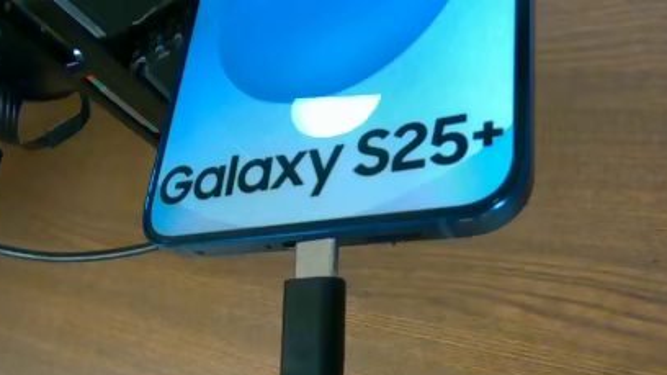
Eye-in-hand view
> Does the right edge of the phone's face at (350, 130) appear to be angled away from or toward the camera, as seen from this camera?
toward
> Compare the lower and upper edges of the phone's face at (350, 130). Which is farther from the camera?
upper
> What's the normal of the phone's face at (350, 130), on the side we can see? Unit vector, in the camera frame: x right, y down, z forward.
(-0.40, -0.45, -0.80)
